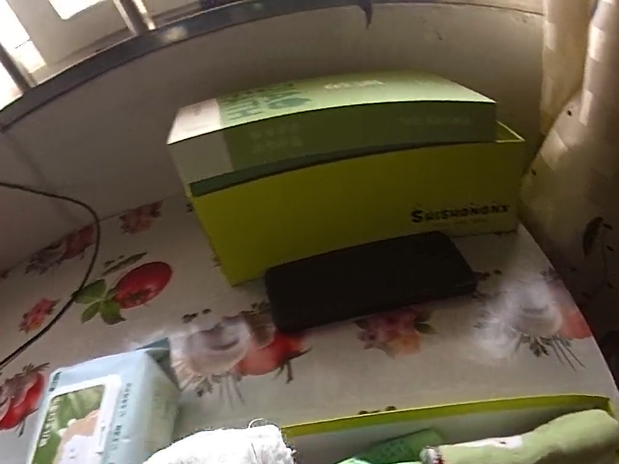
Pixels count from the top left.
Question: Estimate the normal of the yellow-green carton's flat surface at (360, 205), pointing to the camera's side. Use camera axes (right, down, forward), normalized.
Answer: [0.19, 0.54, -0.82]

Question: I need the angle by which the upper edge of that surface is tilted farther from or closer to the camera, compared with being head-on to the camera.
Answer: Closer by 31 degrees

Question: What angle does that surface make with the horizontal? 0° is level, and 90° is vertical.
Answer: 90 degrees

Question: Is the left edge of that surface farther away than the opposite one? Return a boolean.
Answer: False

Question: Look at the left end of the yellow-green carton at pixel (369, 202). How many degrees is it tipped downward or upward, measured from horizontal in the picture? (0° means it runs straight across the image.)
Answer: Down by 10 degrees

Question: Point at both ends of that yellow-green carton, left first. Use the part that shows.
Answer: (207, 244) and (534, 185)

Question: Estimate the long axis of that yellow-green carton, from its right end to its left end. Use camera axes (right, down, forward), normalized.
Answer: [-0.96, 0.27, -0.05]

